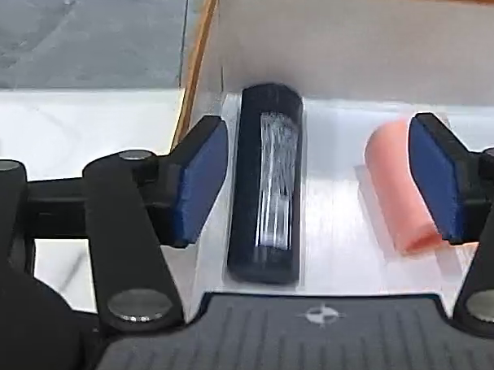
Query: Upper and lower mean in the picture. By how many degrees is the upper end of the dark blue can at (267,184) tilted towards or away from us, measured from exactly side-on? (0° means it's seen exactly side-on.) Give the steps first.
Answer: Ends: upper (275,83); lower (259,284)
Axis, lower to upper (right, down, forward): x=0.09, y=-0.85, z=0.51
Result: Away by 32°
